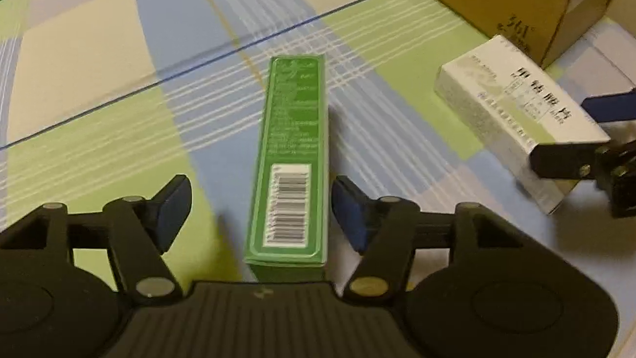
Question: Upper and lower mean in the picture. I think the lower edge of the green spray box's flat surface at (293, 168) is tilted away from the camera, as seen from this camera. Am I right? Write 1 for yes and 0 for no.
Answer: 0

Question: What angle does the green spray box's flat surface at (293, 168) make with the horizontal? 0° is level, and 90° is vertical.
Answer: 2 deg

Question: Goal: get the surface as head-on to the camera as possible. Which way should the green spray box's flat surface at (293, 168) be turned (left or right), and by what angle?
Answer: turn it right by 4 deg

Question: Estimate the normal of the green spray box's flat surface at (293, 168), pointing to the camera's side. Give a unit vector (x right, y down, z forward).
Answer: [0.00, -0.48, -0.87]

